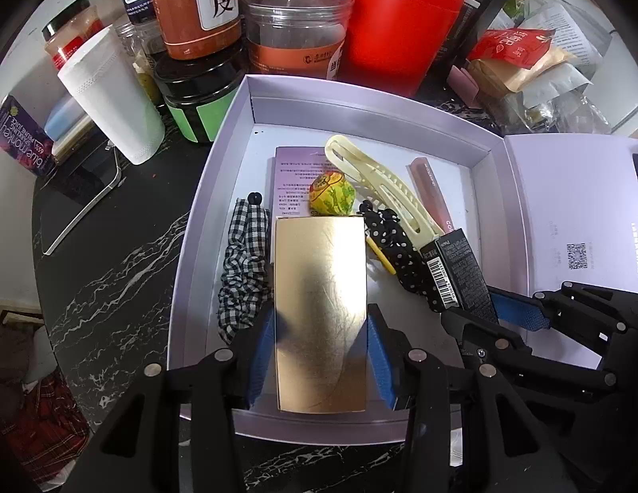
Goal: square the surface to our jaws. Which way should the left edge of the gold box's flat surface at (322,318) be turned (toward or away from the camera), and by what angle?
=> Turn it toward the camera by 1 degree.
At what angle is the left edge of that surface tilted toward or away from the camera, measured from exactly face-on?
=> Toward by 1 degree.
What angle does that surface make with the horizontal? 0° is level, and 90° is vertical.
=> 5 degrees.
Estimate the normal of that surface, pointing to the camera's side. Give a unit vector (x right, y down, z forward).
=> x=0.00, y=-0.22, z=-0.97
